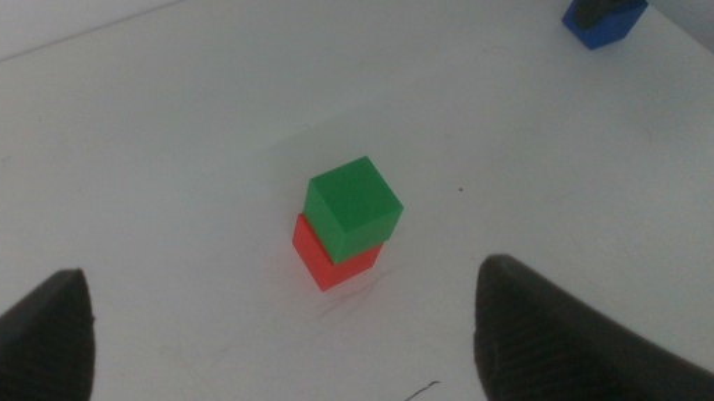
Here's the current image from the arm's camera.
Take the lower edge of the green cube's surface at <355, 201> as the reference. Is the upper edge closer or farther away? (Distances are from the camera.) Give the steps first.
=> Normal (right, down, forward): x=0.17, y=-0.38, z=-0.91
Result: farther away
